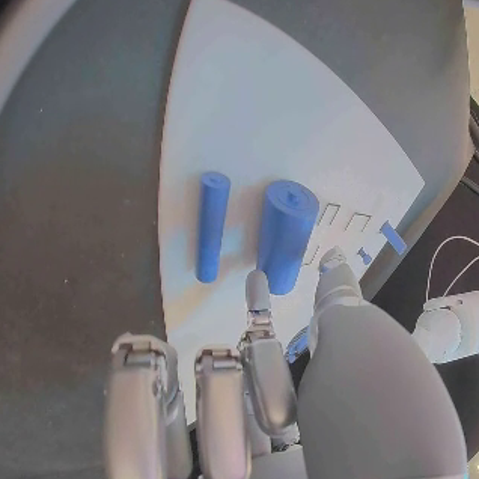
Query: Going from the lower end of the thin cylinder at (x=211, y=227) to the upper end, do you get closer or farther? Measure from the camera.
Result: Closer
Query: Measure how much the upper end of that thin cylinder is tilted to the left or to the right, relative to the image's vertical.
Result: To the right by 5 deg
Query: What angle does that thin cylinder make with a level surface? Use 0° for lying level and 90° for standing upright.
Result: 1 deg
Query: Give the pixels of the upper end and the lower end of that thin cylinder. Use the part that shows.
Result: (x=217, y=172) and (x=207, y=282)
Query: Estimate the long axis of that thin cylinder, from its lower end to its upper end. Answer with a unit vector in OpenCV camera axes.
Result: (0.17, -0.81, -0.57)
